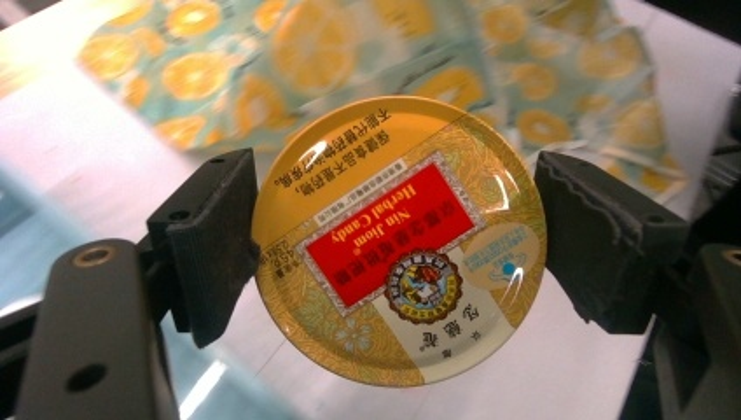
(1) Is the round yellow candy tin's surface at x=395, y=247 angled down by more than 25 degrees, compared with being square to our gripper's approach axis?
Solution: No.
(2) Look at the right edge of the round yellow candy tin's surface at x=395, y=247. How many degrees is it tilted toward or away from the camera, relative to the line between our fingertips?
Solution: Toward by 1 degree.
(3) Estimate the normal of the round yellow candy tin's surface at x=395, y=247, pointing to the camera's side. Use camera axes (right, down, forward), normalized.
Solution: [-0.02, 0.03, -1.00]
